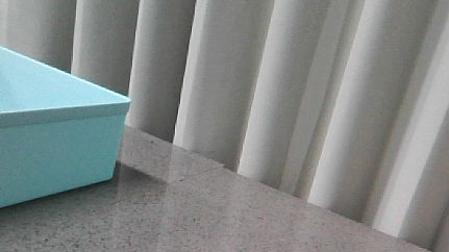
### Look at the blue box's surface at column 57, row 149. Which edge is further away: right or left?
Right

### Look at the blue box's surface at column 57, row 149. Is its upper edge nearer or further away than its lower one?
Nearer

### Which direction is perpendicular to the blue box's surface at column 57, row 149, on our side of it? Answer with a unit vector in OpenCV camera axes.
x=0.80, y=0.38, z=-0.46

